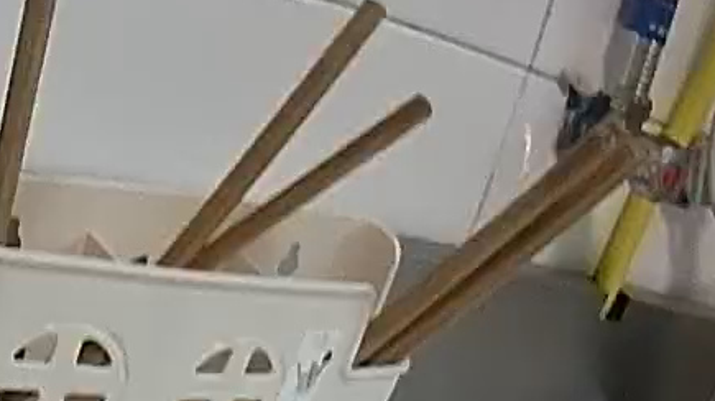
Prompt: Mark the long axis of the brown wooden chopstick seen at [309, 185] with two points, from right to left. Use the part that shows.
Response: [429, 102] and [187, 269]

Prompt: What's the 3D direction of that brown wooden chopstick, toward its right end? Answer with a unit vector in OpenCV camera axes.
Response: [0.82, -0.55, -0.13]

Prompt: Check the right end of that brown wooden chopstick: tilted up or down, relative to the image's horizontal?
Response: up

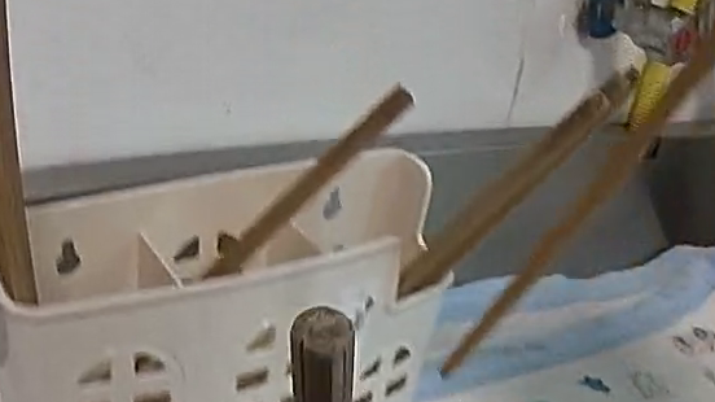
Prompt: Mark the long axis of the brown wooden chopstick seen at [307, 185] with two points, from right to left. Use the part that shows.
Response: [407, 91] and [208, 281]

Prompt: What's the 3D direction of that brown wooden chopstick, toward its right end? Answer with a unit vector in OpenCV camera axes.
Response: [0.69, -0.63, -0.36]

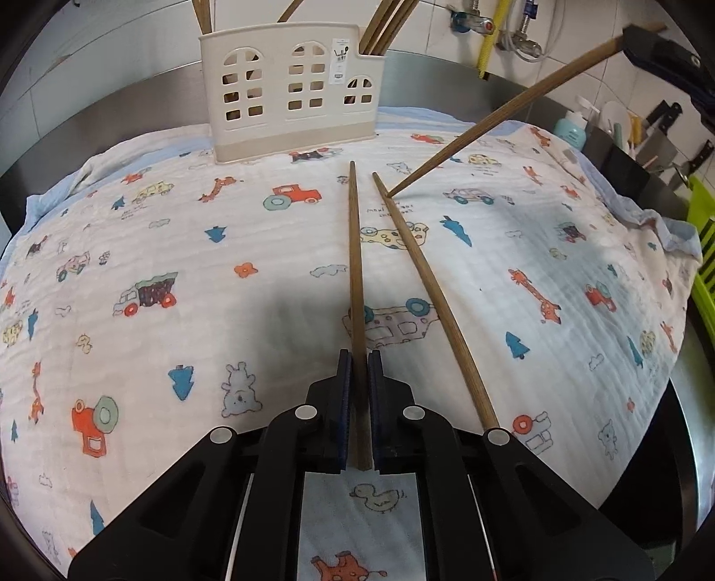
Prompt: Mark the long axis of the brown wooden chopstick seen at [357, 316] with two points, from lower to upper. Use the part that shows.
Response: [364, 470] and [352, 161]

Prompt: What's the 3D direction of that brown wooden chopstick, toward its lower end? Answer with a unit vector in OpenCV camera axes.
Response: [0.03, 0.81, -0.59]

